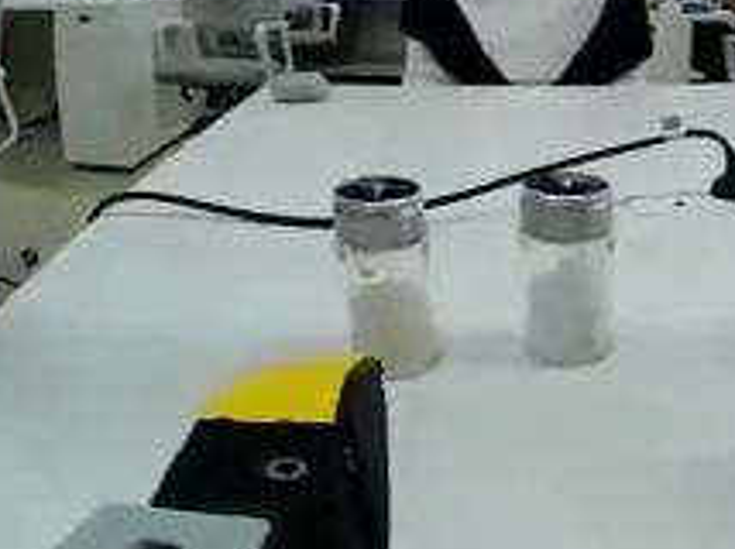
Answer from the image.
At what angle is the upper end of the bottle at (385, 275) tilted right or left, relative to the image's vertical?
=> 7 degrees left
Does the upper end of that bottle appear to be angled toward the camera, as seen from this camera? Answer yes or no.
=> Yes
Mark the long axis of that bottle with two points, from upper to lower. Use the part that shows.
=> (375, 176) and (399, 375)
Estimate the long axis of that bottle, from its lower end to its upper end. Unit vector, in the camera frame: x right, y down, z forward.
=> x=-0.09, y=-0.93, z=-0.37
